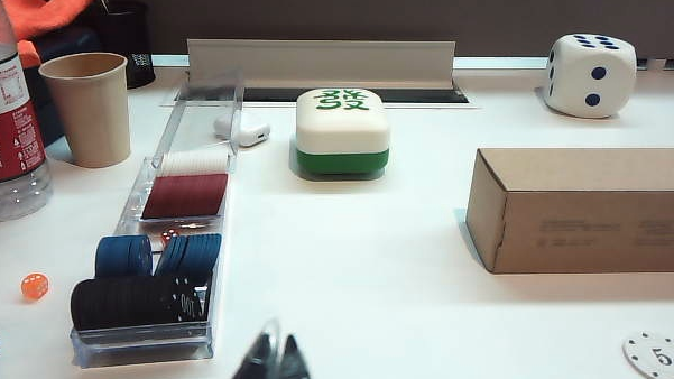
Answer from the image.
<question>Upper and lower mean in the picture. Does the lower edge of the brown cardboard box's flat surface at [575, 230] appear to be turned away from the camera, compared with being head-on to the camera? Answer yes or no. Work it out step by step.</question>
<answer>Normal (right, down, forward): [0.05, 0.49, -0.87]
Result: Yes</answer>
